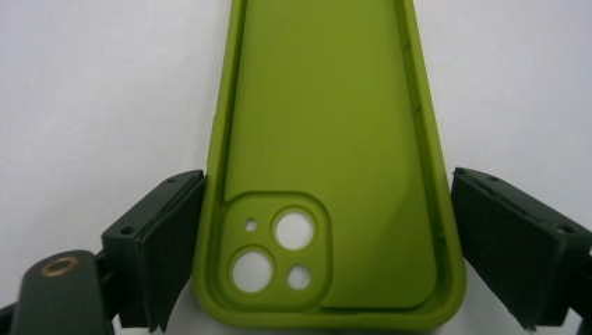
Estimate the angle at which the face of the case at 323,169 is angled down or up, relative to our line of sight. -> 23° up
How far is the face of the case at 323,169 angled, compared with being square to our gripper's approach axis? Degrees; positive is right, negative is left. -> 0
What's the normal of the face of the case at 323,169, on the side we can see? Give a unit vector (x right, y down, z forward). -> (0.00, -0.39, -0.92)
